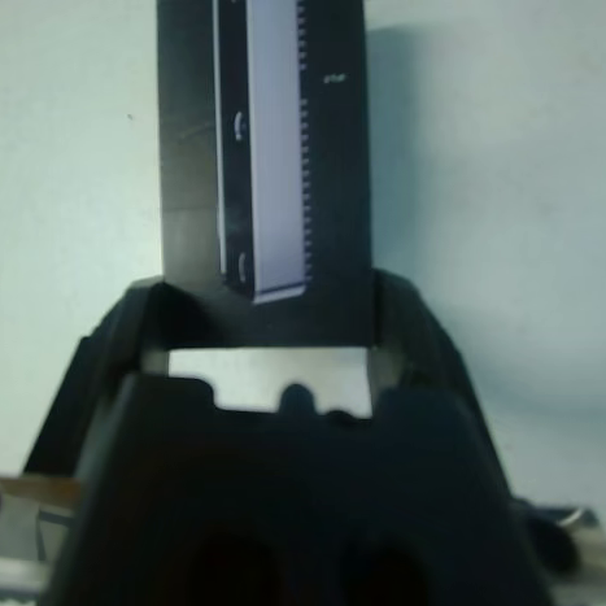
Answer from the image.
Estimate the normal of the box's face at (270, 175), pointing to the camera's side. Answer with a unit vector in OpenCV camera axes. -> [-0.05, 0.02, -1.00]
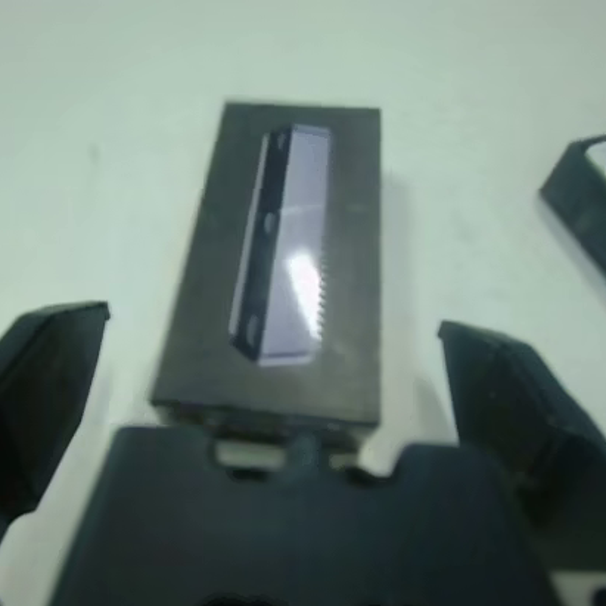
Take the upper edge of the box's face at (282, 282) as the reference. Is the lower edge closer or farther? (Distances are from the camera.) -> closer
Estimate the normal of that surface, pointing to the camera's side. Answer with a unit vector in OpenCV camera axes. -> [0.05, -0.54, -0.84]
